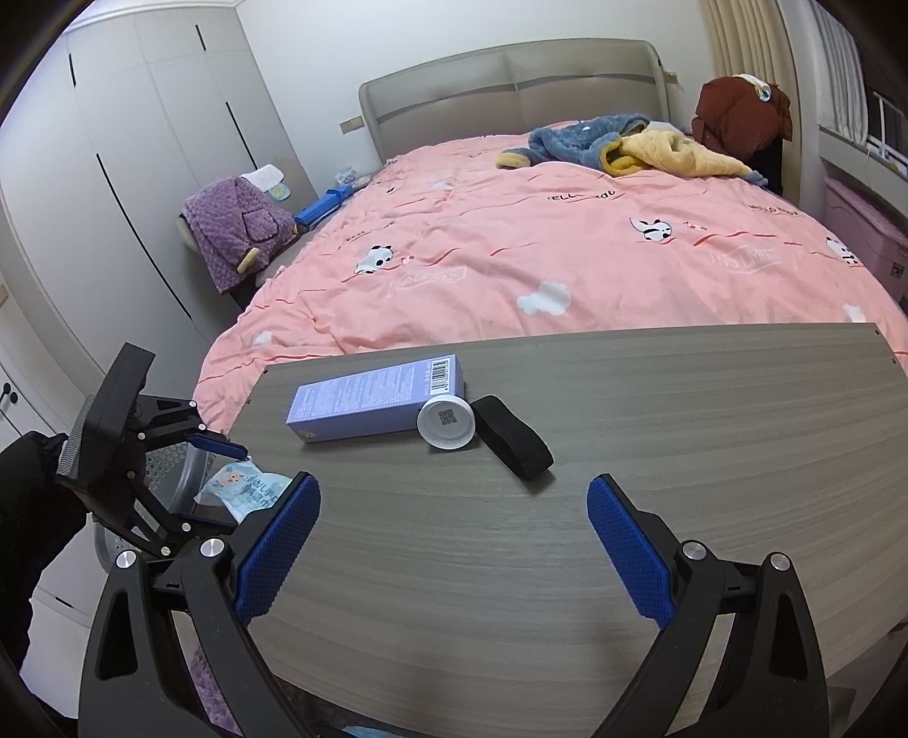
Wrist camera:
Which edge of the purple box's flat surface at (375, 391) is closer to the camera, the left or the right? the right edge
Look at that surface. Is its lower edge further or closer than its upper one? closer
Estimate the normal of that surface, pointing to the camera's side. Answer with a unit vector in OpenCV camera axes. [-0.27, -0.68, -0.69]
